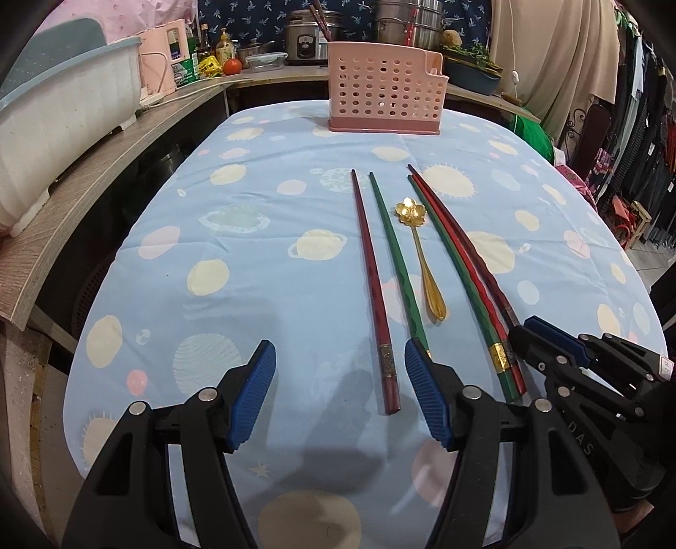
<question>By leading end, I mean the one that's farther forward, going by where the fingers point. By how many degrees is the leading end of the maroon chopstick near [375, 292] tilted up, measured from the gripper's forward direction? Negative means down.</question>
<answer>36</answer>
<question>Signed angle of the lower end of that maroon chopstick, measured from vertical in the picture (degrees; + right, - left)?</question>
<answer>10</answer>
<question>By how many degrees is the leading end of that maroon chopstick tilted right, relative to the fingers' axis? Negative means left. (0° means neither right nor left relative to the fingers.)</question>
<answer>-4</answer>
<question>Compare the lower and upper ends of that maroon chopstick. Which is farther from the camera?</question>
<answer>upper</answer>
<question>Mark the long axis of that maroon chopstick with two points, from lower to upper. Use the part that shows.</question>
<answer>[394, 414] and [351, 169]</answer>
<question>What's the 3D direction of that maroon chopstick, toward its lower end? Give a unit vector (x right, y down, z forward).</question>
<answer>(0.06, 0.78, -0.62)</answer>
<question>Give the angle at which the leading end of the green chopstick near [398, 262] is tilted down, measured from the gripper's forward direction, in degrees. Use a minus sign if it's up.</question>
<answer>-36</answer>
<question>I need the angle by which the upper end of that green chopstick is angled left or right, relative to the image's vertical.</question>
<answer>left by 16°</answer>
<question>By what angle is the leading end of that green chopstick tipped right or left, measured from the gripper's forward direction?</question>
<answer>left by 5°</answer>
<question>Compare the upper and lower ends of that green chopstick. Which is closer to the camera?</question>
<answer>lower</answer>
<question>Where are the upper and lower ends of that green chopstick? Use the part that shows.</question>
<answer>[370, 172] and [421, 353]</answer>
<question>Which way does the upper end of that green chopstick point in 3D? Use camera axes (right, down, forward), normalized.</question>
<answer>(-0.07, -0.78, 0.62)</answer>
